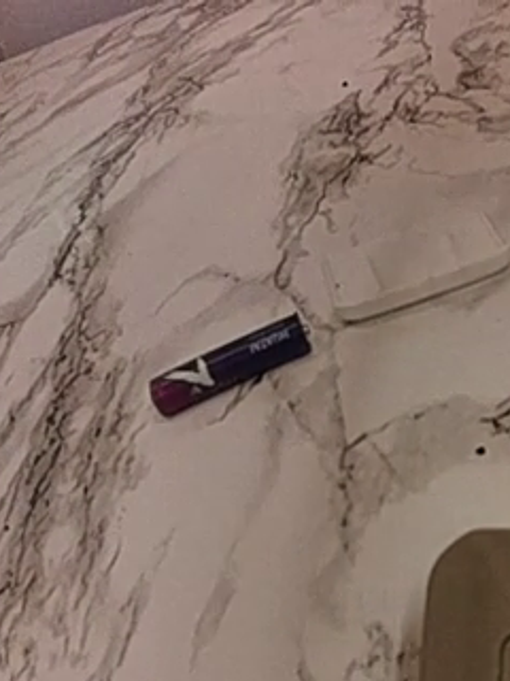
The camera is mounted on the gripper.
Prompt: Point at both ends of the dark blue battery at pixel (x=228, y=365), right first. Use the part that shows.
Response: (x=304, y=330) and (x=153, y=403)

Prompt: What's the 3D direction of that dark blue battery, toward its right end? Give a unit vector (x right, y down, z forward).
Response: x=0.91, y=-0.40, z=-0.09

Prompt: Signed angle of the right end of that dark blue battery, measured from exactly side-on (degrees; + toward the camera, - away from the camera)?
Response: 8

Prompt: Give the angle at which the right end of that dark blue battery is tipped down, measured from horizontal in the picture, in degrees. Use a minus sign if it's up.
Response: -26

